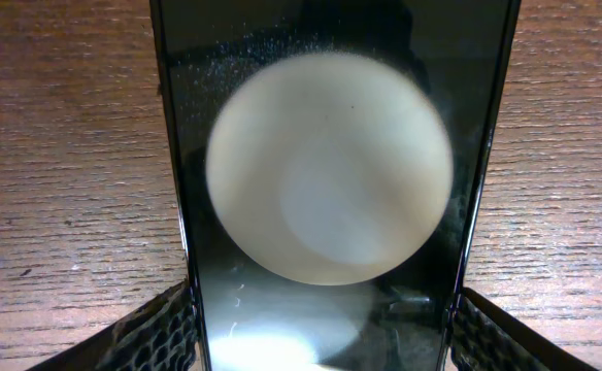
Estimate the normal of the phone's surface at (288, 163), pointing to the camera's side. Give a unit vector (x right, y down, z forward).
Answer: x=-0.05, y=0.33, z=-0.94
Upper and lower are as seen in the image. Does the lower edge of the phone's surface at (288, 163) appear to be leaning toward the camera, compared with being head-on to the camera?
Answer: no
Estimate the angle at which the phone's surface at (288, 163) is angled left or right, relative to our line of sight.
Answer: left by 5°
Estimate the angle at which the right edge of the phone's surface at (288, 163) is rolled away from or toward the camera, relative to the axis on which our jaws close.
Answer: away by 2°
